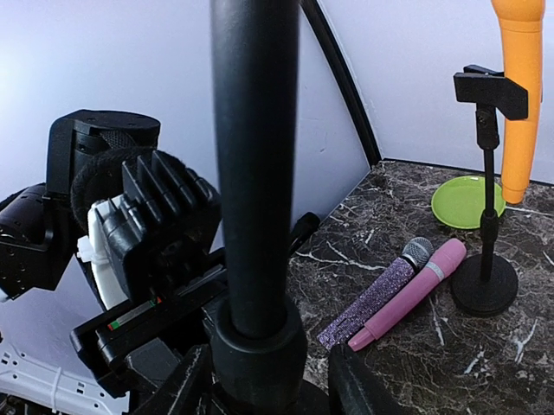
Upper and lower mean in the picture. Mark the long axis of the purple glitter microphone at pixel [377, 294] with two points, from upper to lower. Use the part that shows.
[428, 239] and [323, 345]

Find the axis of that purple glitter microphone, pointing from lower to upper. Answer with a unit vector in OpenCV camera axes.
[0.75, -0.63, 0.19]

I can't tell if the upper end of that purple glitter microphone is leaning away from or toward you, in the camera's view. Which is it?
Away from me.

